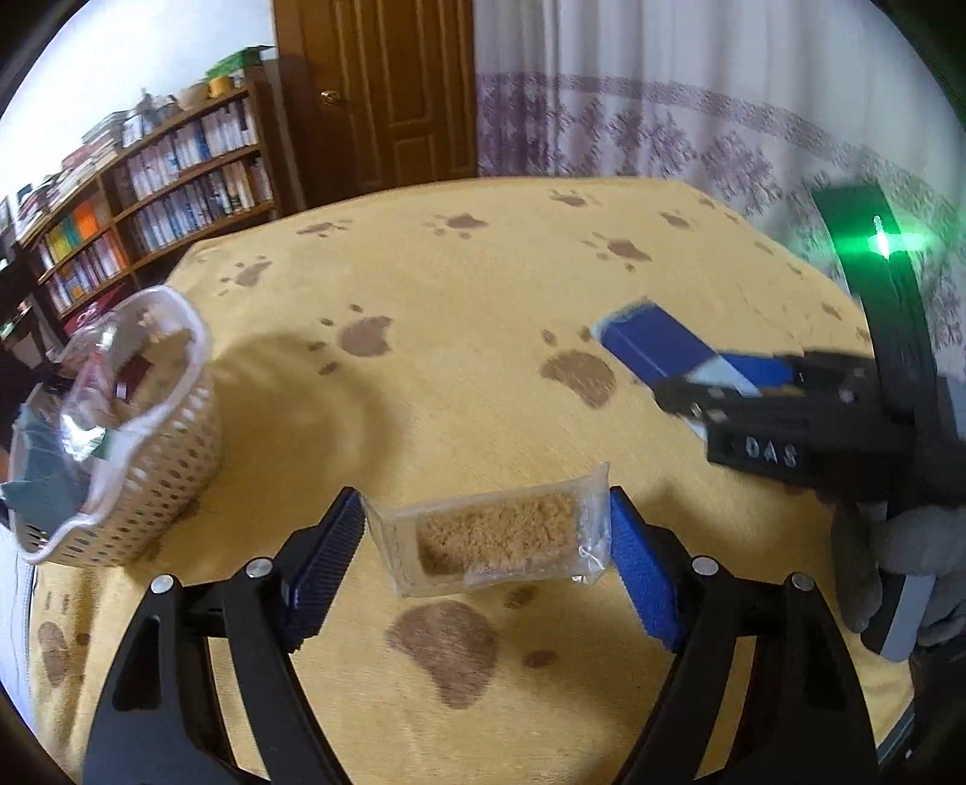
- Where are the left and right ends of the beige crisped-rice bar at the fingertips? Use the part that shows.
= (x=417, y=546) and (x=581, y=526)
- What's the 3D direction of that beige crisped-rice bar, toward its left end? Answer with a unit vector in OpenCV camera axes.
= x=-0.99, y=0.10, z=-0.06
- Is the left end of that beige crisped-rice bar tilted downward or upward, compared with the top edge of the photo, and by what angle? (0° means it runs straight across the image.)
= 7 degrees downward
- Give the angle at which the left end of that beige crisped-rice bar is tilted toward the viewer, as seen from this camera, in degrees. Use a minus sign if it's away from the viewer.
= 4
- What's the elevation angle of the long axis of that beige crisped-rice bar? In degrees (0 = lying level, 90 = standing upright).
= 0 degrees
